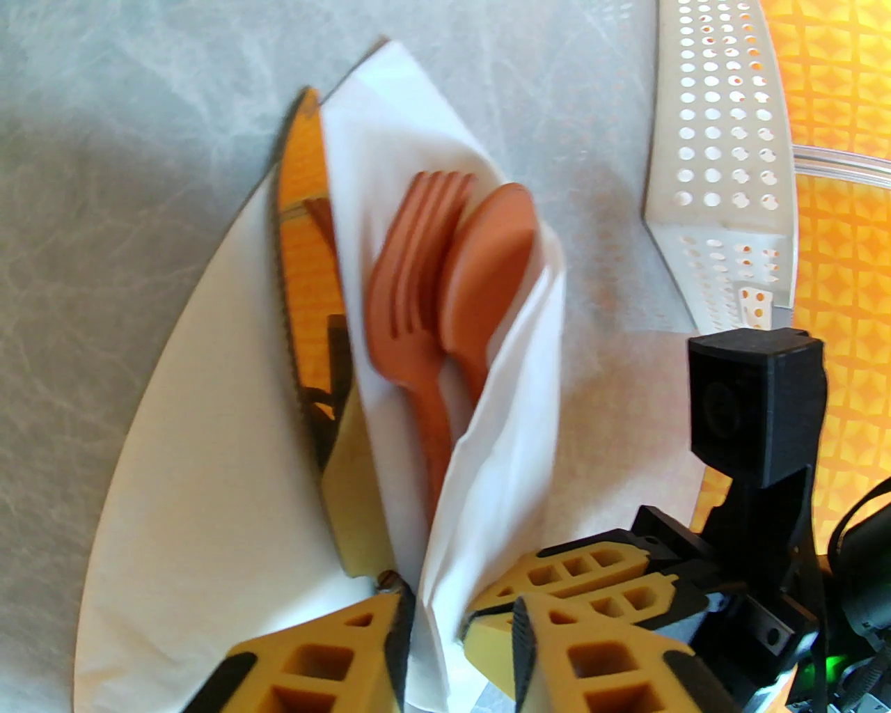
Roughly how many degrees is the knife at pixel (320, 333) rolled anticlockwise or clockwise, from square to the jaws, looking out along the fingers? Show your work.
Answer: Ends: upper (298, 89); lower (369, 578)
Axis, lower to upper (right, down, forward): x=-0.08, y=-0.96, z=-0.28
Fingers: x=-0.04, y=-0.42, z=0.91
Result: 6° anticlockwise
